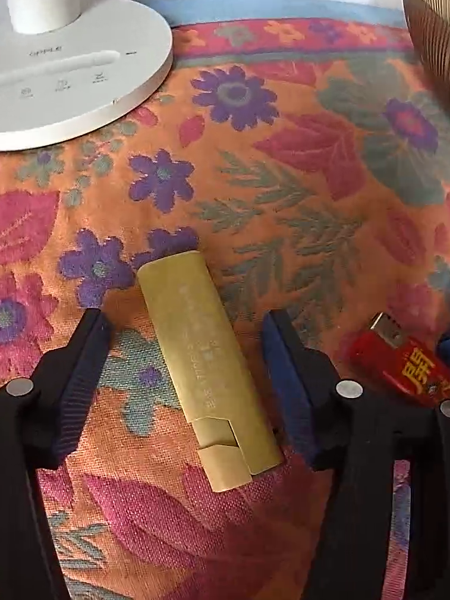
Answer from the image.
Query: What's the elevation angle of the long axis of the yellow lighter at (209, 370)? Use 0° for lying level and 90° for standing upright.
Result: 2°
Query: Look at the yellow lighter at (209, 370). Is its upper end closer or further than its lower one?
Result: further
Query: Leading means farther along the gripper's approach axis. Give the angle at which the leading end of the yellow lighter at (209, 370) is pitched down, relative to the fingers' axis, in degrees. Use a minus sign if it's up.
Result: -40
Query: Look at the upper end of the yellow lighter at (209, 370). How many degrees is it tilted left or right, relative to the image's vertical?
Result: left by 21°
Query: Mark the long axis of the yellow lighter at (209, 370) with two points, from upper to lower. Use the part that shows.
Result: (167, 257) and (252, 481)
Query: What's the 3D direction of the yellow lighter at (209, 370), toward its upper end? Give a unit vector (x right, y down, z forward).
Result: [-0.37, -0.87, 0.32]
